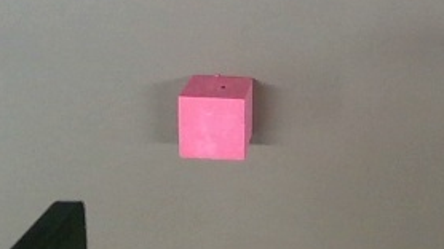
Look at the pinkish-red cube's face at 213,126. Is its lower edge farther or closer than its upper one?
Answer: Farther.
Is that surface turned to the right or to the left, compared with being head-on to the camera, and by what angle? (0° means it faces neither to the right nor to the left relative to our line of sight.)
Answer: 10° left.
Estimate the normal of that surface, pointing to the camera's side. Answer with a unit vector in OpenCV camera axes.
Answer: x=-0.15, y=0.39, z=-0.91
